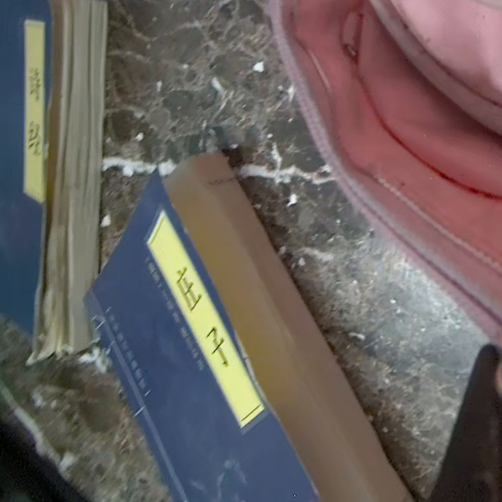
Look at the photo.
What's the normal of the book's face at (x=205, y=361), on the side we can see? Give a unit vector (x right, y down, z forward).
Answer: x=-0.82, y=0.34, z=-0.47
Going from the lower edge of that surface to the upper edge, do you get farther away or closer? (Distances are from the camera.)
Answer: closer
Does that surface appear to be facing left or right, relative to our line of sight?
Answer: left
